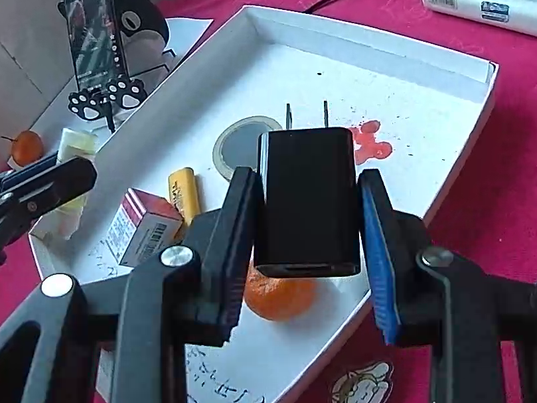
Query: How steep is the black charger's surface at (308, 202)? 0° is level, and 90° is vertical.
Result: 19 deg
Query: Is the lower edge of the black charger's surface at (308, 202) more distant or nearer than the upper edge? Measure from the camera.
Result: nearer
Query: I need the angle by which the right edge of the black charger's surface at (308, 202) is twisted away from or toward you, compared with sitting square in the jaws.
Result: toward me by 5 deg
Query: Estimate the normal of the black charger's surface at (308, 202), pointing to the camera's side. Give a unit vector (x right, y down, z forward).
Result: [-0.16, -0.32, -0.93]
